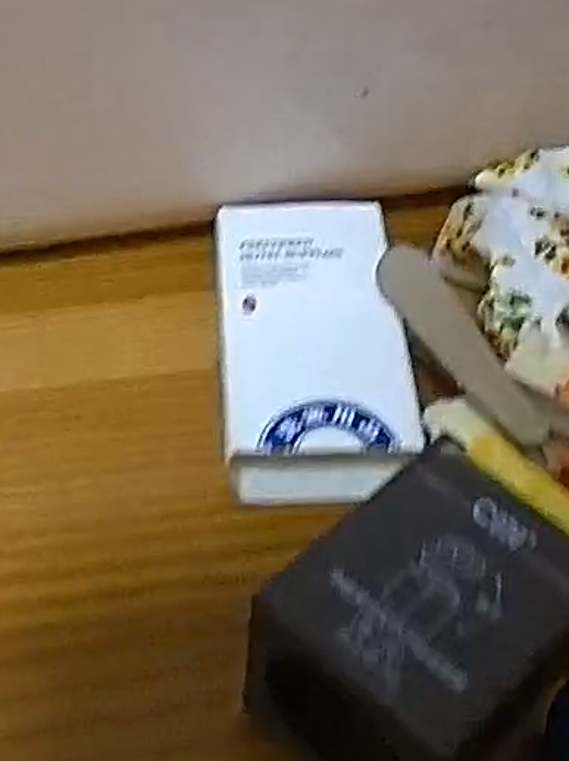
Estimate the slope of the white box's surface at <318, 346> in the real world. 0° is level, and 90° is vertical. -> 2°
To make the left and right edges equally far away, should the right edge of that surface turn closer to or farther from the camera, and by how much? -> turn it closer to the camera by 6°
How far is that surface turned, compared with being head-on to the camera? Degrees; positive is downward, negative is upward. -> -42
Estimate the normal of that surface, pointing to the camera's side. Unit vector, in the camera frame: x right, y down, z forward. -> [0.05, -0.65, -0.76]
